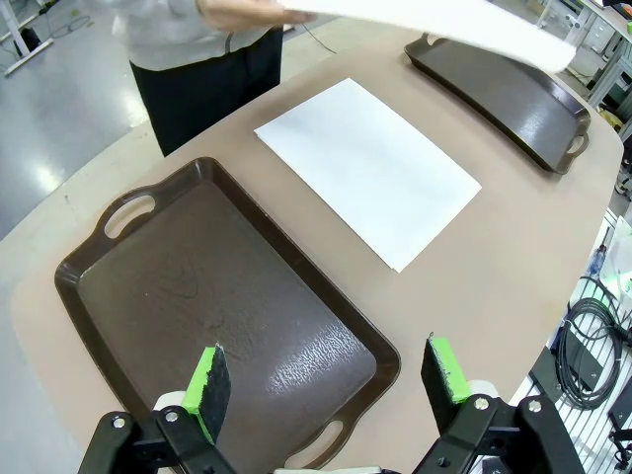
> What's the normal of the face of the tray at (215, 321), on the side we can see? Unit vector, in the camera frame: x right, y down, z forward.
(0.07, -0.41, -0.91)
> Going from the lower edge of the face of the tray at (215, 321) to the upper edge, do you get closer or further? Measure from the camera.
further
